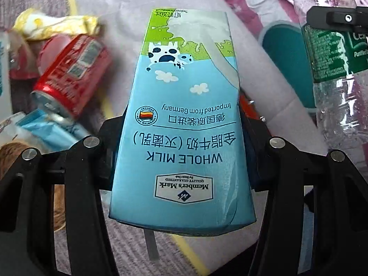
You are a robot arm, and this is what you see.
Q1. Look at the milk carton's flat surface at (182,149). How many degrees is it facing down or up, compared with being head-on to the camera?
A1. 21° up

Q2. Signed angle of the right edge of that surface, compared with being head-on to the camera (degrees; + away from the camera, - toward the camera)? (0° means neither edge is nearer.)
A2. 1

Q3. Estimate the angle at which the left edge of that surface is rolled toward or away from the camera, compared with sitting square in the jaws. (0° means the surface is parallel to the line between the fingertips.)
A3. 0°

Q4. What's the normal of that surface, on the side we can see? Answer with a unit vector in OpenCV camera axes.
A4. [0.02, -0.42, -0.91]

